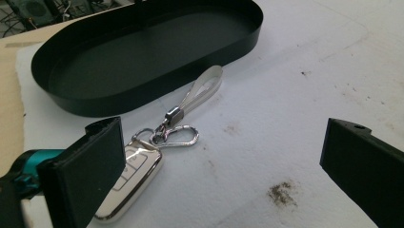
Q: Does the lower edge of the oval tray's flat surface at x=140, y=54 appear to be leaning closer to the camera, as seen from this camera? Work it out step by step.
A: Normal (right, down, forward): (0.01, -0.58, -0.81)
Result: Yes.
